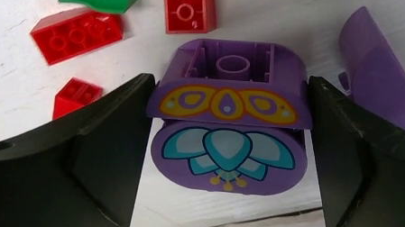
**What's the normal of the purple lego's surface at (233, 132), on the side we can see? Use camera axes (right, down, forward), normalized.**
x=-0.18, y=0.65, z=-0.74

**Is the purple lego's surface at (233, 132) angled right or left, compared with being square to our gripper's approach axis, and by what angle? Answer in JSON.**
{"direction": "left", "degrees": 5}

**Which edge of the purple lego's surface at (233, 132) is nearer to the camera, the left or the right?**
Right

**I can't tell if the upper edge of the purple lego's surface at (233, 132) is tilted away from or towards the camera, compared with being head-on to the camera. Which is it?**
Towards

